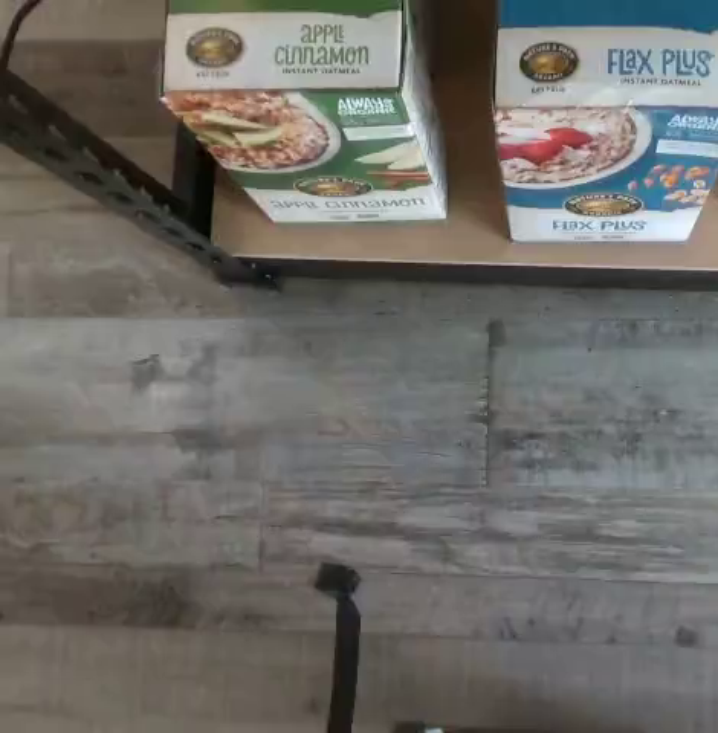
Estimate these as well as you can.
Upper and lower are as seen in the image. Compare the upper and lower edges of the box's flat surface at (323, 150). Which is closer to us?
The upper edge.
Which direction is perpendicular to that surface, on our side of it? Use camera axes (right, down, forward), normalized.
x=-0.02, y=0.98, z=-0.18
